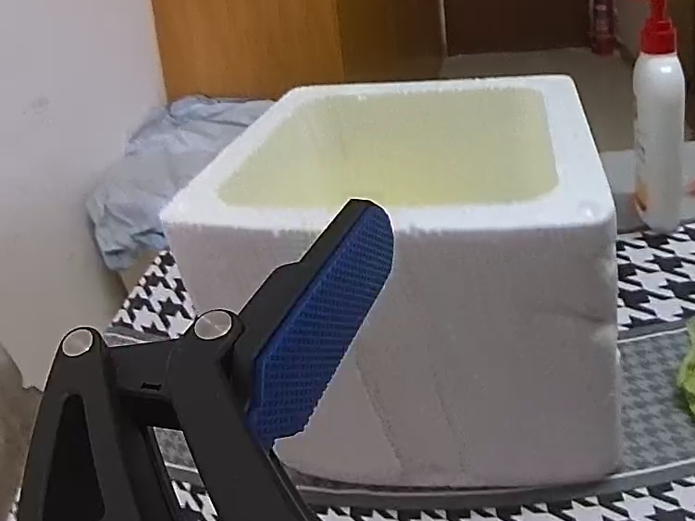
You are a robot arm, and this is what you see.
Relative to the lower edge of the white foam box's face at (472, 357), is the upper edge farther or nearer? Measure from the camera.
Nearer
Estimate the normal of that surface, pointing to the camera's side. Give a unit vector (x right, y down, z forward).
x=-0.24, y=0.57, z=-0.78
